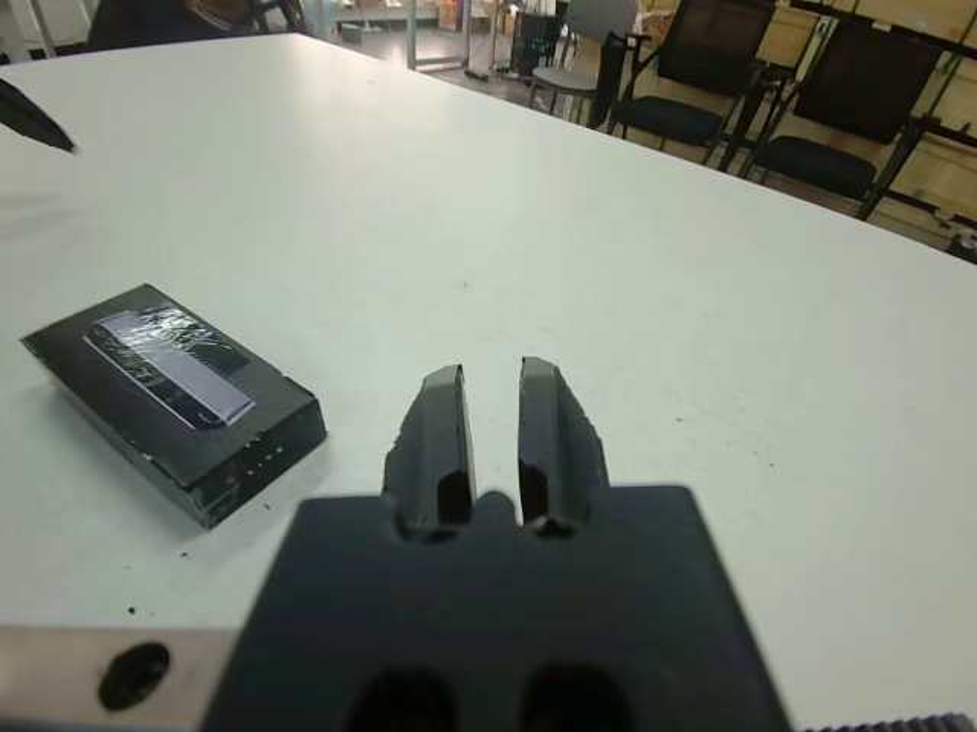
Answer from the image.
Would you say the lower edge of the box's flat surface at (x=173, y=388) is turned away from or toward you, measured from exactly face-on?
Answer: Toward me.
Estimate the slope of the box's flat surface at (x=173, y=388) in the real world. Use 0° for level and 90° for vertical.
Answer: 1°.
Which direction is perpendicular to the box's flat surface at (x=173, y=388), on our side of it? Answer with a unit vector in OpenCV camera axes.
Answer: [0.10, -0.72, -0.68]
